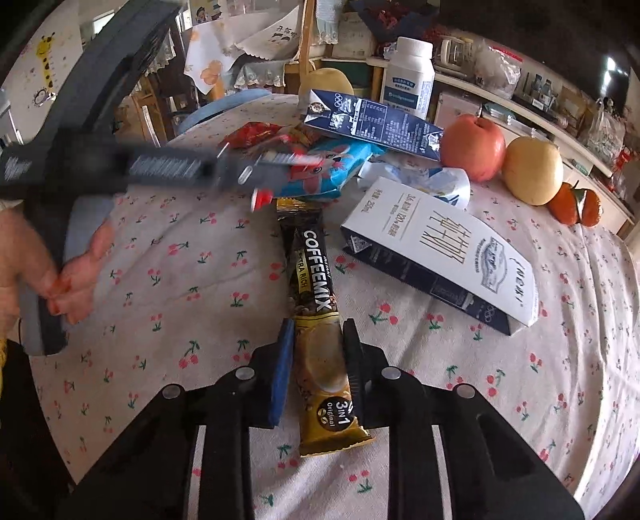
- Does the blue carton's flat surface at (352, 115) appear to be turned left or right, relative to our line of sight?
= right
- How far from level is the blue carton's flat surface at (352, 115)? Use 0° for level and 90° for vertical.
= 59 deg
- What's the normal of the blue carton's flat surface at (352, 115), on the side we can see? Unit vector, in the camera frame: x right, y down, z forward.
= [0.10, 0.38, -0.92]
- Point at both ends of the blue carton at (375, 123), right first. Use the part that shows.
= (443, 148) and (304, 106)
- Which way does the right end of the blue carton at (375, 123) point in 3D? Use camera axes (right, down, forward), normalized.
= [0.97, 0.11, 0.21]
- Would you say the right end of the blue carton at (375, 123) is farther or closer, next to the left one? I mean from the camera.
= farther
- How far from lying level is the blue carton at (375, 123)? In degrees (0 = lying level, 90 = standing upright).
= 15 deg
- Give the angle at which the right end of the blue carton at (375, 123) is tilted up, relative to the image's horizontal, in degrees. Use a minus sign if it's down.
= -17
